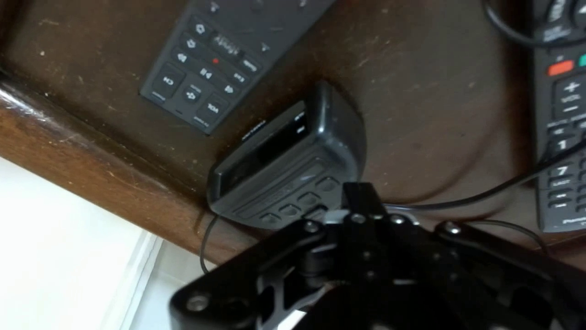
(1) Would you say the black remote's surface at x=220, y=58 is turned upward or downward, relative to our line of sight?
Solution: Down.
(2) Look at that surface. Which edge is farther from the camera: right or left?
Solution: Left.
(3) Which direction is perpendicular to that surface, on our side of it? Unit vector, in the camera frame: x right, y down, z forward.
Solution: [-0.08, 0.74, -0.67]
